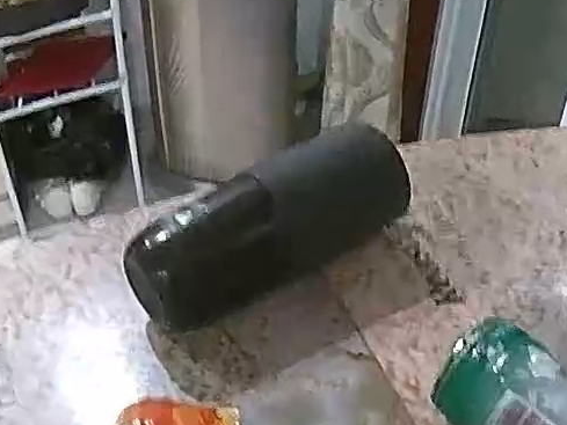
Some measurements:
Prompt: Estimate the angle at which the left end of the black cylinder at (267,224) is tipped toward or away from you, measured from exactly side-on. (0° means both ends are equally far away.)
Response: toward by 22 degrees

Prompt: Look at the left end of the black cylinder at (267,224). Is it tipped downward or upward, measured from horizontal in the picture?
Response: down

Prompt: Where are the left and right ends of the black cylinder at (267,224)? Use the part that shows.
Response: (140,302) and (399,154)

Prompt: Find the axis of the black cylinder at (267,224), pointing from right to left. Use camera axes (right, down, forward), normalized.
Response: [-0.80, 0.46, -0.39]

